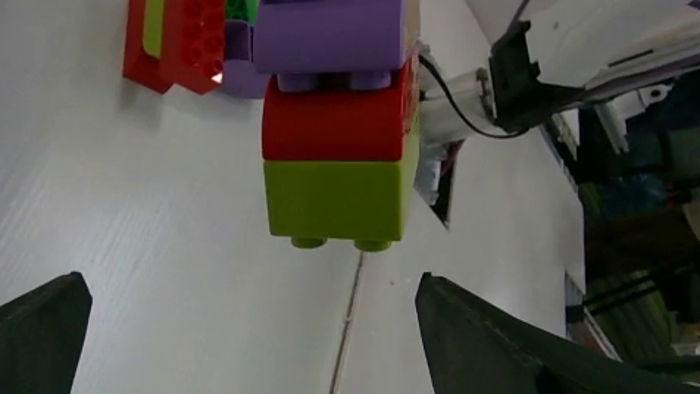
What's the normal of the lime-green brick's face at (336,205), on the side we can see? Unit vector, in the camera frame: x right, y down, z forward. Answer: (-0.18, 0.50, -0.85)
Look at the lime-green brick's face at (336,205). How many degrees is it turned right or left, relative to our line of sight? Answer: 13 degrees left
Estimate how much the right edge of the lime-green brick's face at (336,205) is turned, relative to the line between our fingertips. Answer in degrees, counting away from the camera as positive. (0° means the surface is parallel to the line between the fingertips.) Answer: -17
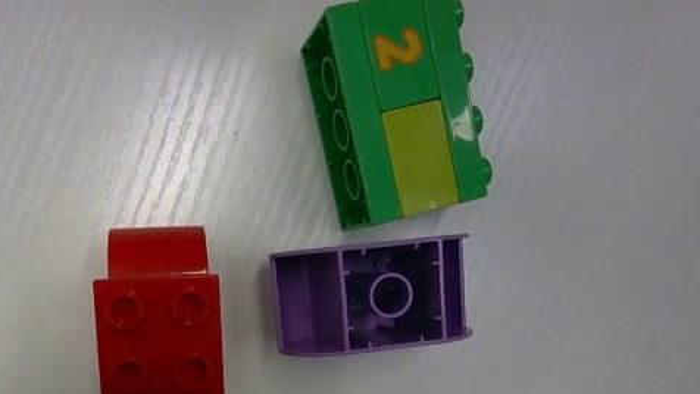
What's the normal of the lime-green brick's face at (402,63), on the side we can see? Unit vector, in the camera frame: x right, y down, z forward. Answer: (0.32, -0.12, -0.94)
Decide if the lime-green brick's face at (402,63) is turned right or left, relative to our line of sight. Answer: right
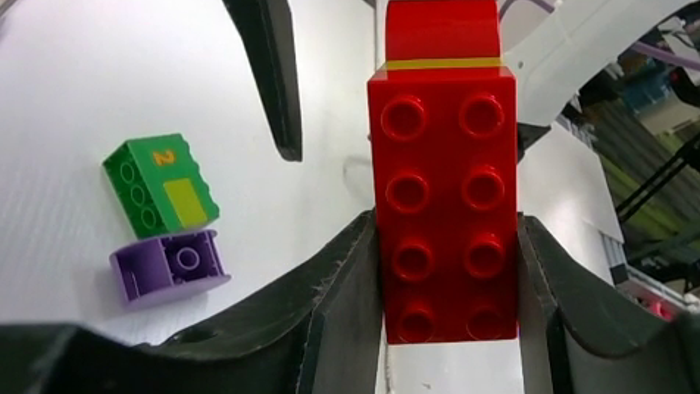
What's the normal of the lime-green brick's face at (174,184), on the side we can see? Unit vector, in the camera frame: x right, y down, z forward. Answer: (0.65, -0.42, -0.63)
